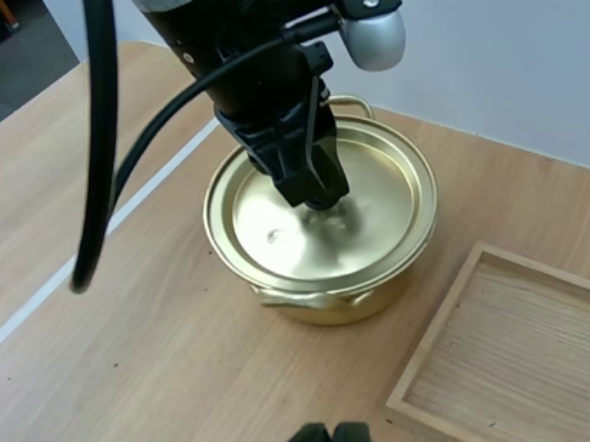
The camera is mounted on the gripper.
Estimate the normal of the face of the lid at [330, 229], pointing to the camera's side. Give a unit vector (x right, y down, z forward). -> (-0.18, -0.68, -0.71)
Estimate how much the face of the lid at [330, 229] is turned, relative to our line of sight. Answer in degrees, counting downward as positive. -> -43
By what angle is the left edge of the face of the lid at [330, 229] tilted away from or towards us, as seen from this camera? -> 10 degrees away
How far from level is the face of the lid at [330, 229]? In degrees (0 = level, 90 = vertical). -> 1 degree
